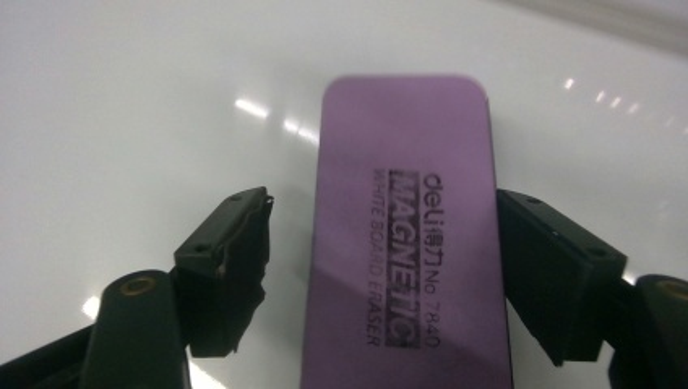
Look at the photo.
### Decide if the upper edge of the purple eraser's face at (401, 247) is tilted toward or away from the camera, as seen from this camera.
away

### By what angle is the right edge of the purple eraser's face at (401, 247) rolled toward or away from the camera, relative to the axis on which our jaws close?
toward by 5 degrees

